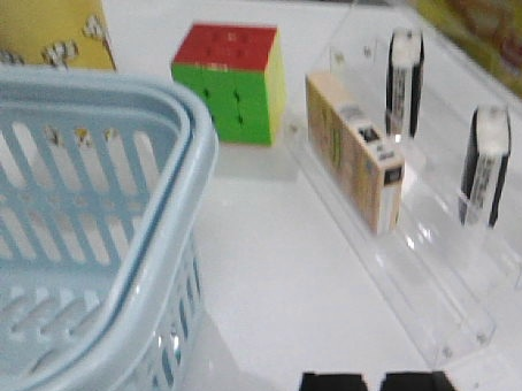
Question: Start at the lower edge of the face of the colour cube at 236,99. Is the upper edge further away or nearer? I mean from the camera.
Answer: nearer

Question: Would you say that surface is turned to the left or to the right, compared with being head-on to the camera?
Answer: left

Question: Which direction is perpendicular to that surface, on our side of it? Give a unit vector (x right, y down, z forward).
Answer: x=-0.17, y=0.70, z=-0.69

